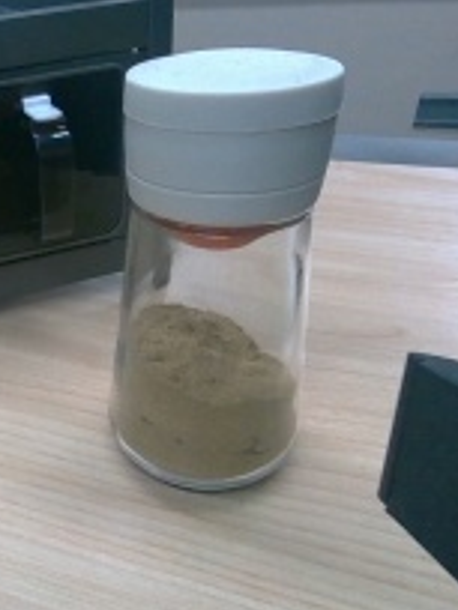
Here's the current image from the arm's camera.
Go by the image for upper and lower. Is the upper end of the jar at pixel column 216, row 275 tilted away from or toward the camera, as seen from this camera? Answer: Toward.
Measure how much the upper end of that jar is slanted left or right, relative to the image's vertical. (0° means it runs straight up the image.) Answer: Right by 2°.
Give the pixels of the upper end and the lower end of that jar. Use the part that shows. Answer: column 223, row 49 and column 208, row 490
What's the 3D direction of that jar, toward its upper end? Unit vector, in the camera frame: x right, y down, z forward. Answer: x=0.03, y=-0.89, z=-0.45
